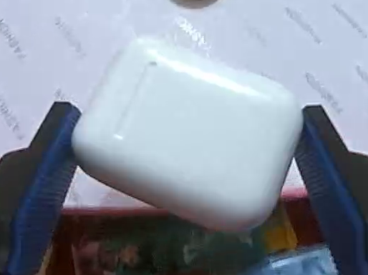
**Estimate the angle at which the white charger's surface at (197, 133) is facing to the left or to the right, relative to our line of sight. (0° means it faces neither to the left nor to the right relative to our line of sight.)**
3° to the right

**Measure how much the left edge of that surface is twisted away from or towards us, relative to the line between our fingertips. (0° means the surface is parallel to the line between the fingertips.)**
0°

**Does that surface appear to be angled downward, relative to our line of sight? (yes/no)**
No

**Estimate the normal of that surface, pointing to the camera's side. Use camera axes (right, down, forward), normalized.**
x=0.02, y=-0.22, z=-0.97

